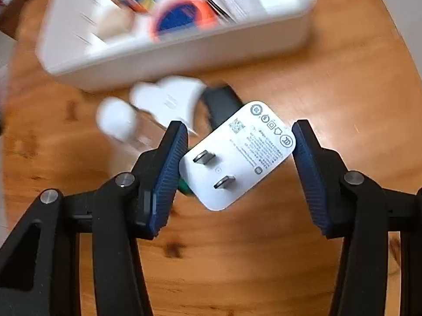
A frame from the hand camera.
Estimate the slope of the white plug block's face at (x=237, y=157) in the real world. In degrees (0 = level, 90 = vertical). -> 14°
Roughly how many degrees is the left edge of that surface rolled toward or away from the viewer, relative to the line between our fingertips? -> away by 2°
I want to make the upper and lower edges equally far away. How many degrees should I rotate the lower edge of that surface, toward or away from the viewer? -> turn it toward the viewer by 3°
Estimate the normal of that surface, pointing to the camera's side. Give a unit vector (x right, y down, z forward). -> x=-0.14, y=0.05, z=-0.99
